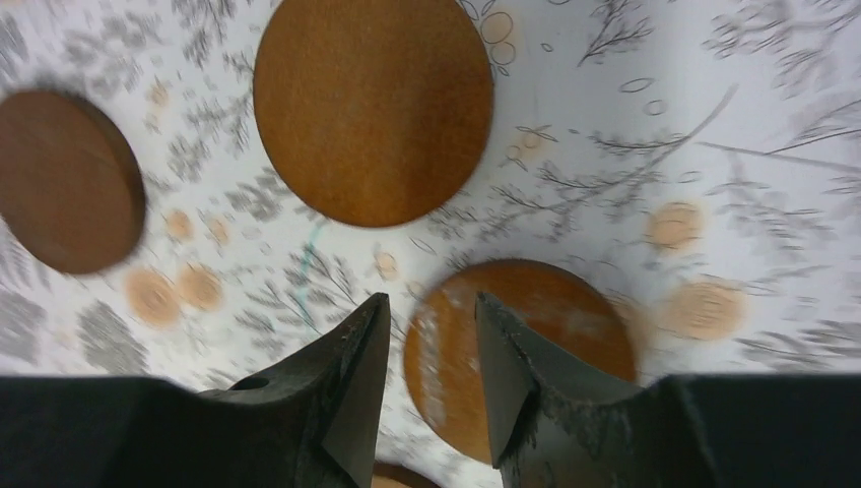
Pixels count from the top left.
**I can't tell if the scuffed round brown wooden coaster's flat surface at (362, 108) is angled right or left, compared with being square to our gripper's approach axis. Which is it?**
Left.

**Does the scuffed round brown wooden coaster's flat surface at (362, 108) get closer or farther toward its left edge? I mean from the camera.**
Farther.

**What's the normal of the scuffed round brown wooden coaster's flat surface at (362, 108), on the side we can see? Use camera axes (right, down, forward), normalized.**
x=-0.27, y=0.28, z=-0.92

